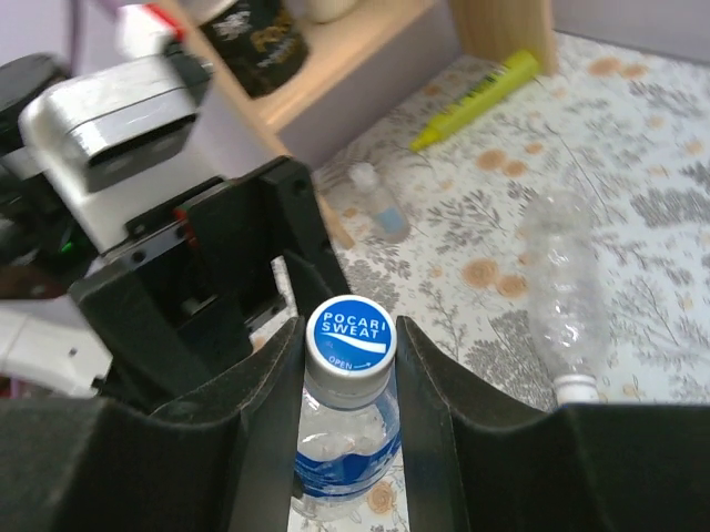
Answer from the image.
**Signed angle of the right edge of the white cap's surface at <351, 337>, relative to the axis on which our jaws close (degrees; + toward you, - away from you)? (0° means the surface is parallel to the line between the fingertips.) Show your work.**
Normal (right, down, forward): x=0.10, y=-0.66, z=-0.75
Line between the fingertips: x=1.00, y=0.00, z=-0.01
Result: -6

